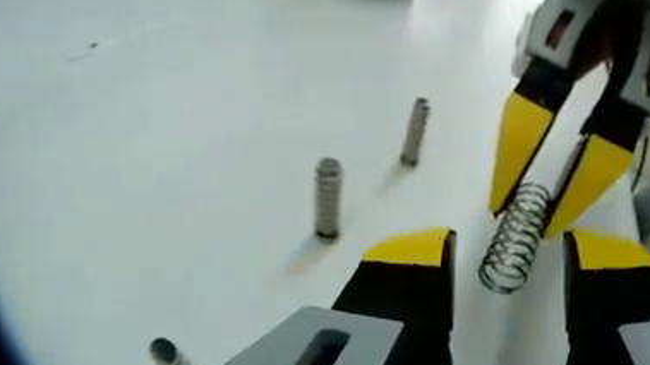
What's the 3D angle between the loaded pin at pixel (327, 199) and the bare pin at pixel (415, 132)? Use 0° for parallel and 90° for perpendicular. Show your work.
Ends: upper (329, 157); lower (327, 240)
Axis, lower to upper (right, down, forward): [0.05, -0.72, -0.69]
Other ends: upper (424, 98); lower (406, 166)
Other axis, lower to upper: [0.07, -0.72, -0.69]
Result: 1 degree.
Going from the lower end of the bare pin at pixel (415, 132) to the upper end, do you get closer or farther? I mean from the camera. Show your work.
Ends: upper (424, 98); lower (406, 166)
Axis, lower to upper (right, down, forward): [0.07, -0.72, -0.69]
Result: Closer.
